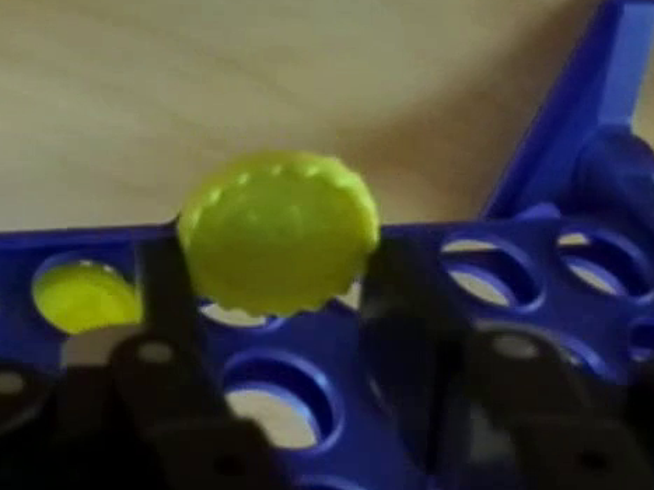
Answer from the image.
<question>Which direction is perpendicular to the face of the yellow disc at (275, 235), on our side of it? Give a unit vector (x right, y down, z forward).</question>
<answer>(0.18, 0.53, -0.83)</answer>
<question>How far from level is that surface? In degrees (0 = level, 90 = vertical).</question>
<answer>21°</answer>
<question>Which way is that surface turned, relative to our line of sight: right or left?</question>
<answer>right</answer>
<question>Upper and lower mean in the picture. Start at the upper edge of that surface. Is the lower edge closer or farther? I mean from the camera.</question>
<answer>farther</answer>
